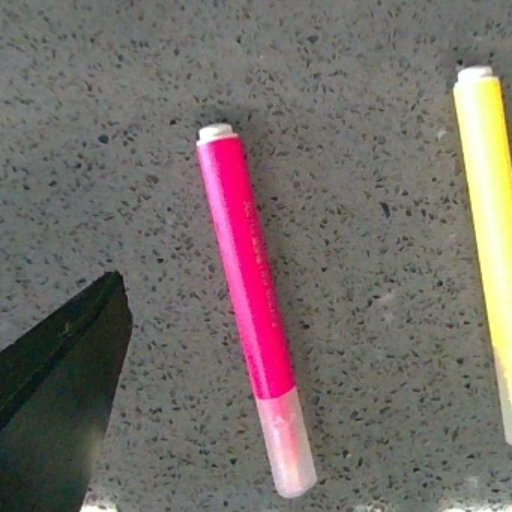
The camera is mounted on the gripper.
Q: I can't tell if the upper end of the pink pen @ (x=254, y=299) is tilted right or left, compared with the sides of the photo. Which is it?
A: left
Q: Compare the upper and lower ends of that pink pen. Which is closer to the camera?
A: upper
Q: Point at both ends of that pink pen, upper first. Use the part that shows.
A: (x=216, y=124) and (x=298, y=496)
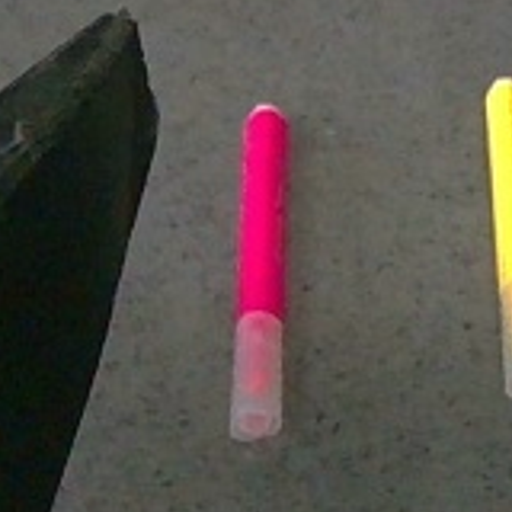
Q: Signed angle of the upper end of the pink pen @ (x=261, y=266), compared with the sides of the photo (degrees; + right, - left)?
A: 1
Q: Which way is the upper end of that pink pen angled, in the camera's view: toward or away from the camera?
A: away
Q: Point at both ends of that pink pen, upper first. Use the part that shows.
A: (x=265, y=107) and (x=257, y=440)
